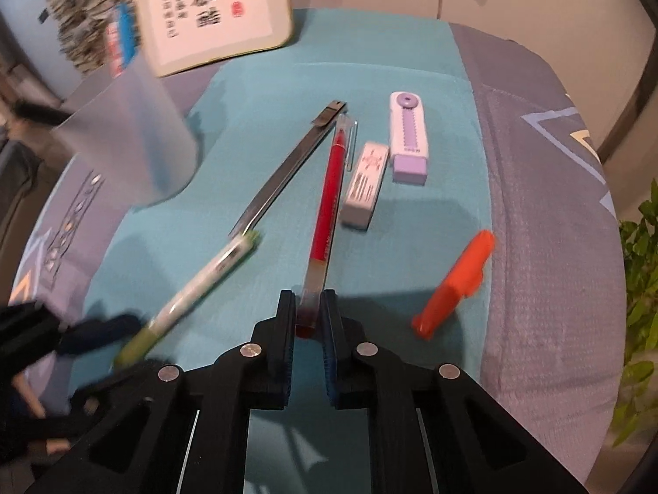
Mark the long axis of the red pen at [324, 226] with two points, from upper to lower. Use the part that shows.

[343, 113] and [303, 337]

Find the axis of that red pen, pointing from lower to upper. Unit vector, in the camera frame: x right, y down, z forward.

(0.16, -0.93, 0.32)

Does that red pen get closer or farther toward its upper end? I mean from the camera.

farther

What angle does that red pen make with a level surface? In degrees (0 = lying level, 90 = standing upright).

2 degrees

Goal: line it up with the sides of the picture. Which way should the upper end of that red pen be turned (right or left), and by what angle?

turn it left by 10 degrees

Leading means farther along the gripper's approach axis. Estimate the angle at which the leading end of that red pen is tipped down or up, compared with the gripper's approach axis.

up by 53 degrees

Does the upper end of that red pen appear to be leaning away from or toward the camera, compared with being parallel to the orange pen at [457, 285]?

away

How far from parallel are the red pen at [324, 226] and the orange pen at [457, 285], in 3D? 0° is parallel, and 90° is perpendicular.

35 degrees

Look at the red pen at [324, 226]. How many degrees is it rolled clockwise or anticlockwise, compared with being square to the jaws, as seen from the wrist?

clockwise by 13 degrees

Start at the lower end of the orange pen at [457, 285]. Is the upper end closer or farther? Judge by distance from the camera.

farther

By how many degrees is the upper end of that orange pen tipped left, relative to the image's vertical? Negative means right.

-36

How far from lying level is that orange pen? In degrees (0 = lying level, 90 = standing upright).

4 degrees

